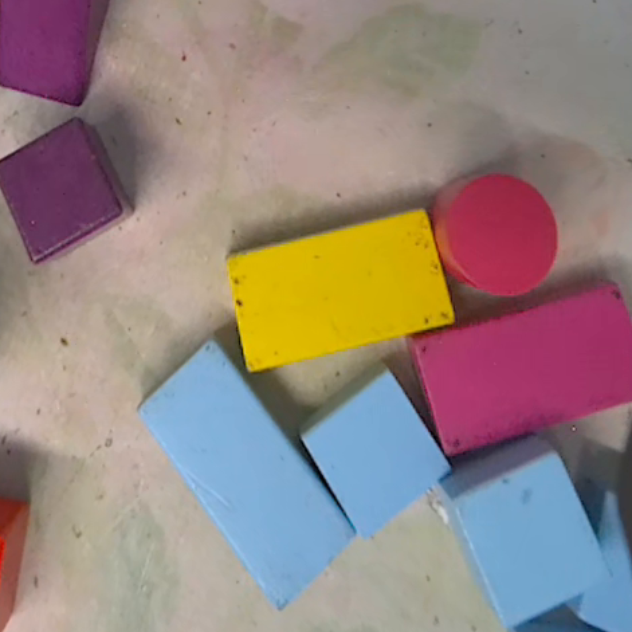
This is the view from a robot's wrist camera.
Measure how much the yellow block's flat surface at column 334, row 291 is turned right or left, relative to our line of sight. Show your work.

Normal (right, down, forward): [0.08, 0.10, -0.99]
Result: Right by 6°.

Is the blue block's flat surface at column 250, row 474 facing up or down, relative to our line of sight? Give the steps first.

Normal (right, down, forward): [0.06, 0.11, -0.99]
Result: Down.

